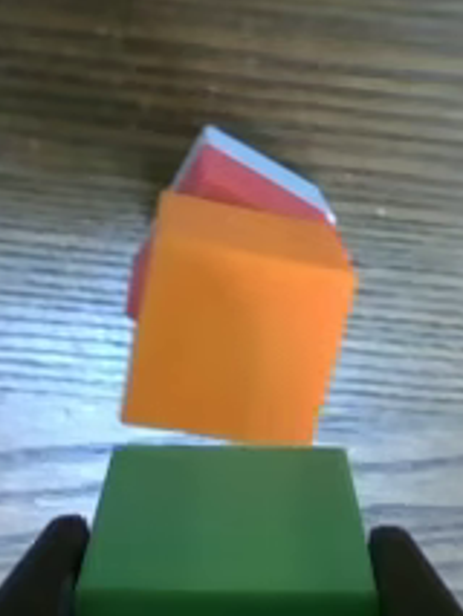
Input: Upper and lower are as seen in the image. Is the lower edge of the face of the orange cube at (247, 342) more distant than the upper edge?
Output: Yes.
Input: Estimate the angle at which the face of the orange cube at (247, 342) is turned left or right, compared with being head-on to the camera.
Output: 3° right.
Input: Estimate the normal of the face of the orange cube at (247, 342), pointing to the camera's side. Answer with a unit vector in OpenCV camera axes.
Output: (0.03, 0.29, -0.96)
